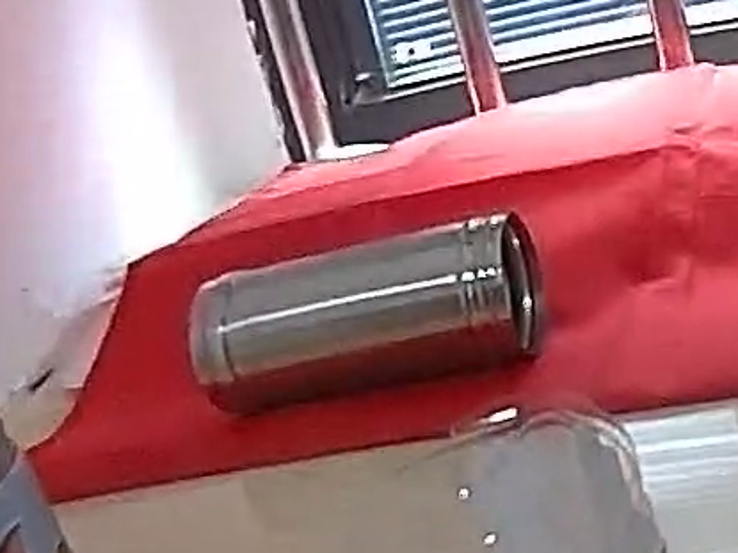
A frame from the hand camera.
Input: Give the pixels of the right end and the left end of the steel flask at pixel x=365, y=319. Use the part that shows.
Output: x=541, y=286 and x=191, y=356
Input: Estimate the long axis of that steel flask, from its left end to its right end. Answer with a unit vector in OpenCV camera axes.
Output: x=0.91, y=-0.17, z=-0.39
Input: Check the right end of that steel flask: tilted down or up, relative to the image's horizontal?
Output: Up
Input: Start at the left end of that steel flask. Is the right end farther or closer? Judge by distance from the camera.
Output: Closer
